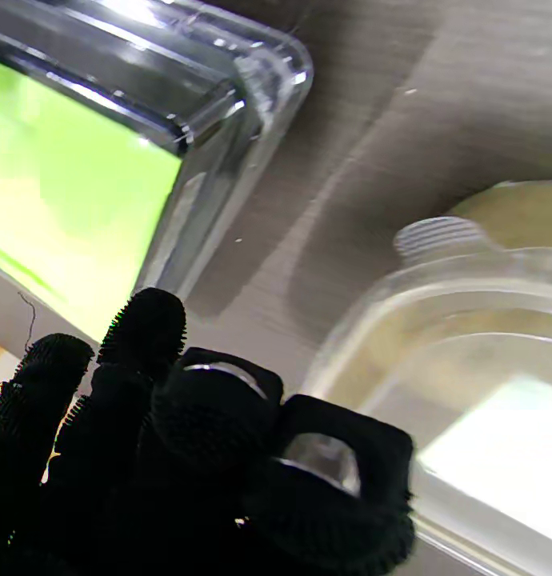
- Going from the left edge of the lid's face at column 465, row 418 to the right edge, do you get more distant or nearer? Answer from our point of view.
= Nearer
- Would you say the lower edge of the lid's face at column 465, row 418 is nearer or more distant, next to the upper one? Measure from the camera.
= More distant
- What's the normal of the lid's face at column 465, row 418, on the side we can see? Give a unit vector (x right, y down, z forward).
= [-0.34, 0.56, -0.76]
